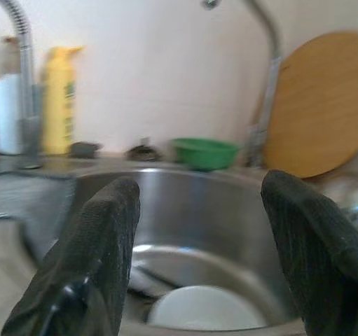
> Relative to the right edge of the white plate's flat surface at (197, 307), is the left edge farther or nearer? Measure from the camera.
nearer
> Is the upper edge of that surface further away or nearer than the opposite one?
further away
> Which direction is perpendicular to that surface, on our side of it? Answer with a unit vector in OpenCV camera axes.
(0.08, -0.86, -0.51)
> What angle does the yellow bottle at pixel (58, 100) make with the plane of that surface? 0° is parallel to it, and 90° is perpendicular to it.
71 degrees
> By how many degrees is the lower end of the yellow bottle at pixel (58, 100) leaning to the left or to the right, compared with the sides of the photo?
left by 1 degree
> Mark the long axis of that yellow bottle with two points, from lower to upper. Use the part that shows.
(57, 156) and (60, 41)
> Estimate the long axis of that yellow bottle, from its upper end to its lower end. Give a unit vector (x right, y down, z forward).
(-0.10, 0.97, 0.21)
